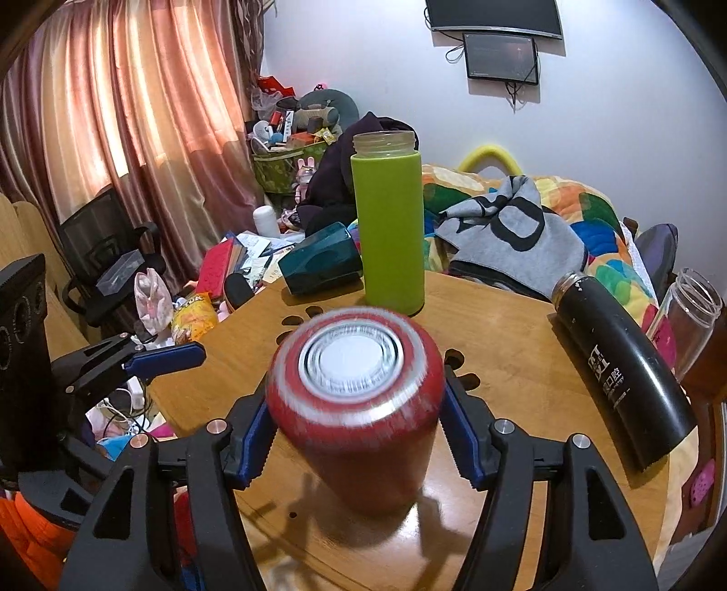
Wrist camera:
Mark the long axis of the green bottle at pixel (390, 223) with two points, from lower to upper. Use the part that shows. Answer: (394, 316) and (383, 131)
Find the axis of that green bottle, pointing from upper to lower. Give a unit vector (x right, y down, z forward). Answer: [0.09, 0.82, 0.57]
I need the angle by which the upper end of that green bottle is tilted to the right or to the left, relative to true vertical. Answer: 1° right.
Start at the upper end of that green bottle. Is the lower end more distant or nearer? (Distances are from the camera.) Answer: More distant.
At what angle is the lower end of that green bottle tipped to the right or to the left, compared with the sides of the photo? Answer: 3° right.
